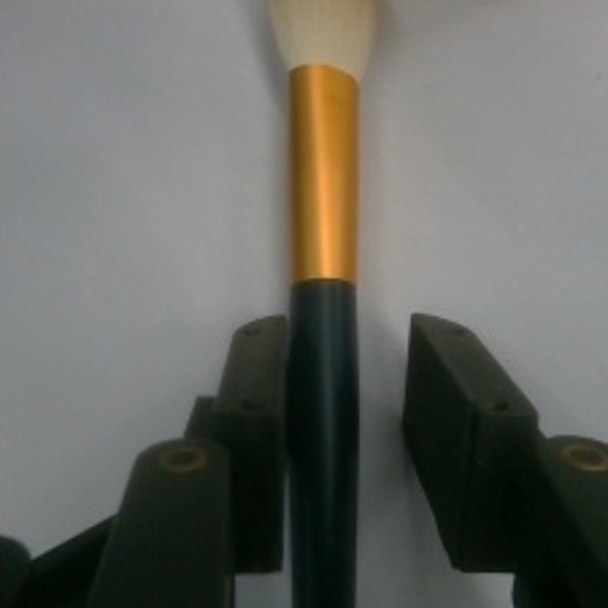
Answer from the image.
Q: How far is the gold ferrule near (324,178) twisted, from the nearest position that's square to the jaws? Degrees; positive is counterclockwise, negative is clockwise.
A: -1
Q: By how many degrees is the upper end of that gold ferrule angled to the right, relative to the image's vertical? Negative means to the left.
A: 0
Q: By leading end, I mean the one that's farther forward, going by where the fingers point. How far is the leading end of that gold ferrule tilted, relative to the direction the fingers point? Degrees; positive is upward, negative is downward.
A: 60
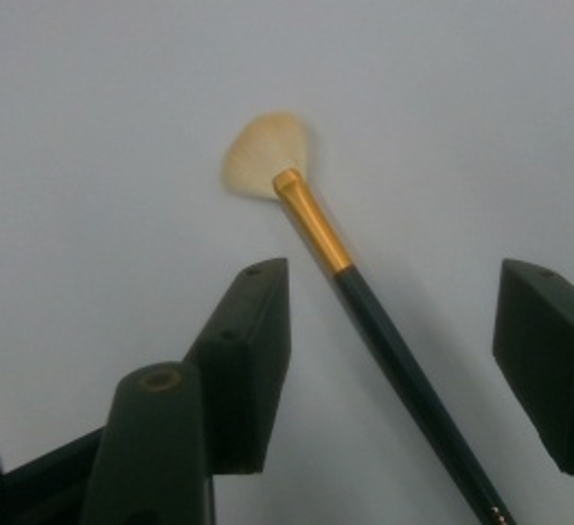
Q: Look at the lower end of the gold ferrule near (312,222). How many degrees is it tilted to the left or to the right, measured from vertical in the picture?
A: 33 degrees right
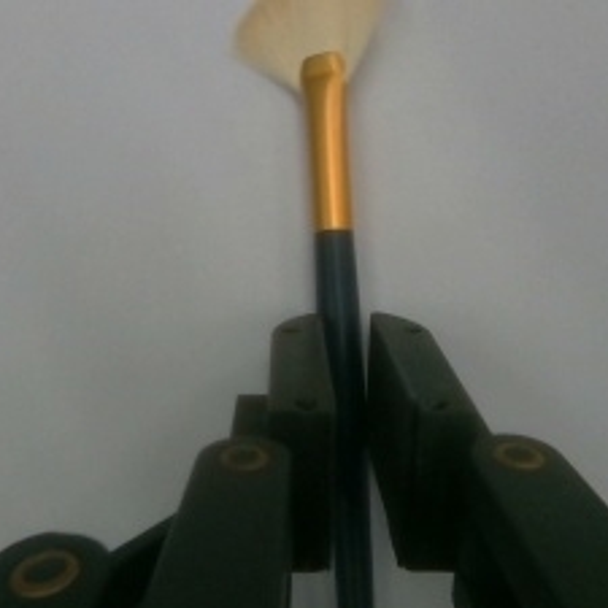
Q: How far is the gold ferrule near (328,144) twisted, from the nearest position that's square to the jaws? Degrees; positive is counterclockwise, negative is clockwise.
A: 4
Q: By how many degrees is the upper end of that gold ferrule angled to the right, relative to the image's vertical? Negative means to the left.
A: -4
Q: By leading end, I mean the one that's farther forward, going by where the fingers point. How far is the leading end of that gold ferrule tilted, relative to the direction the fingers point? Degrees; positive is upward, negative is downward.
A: 67
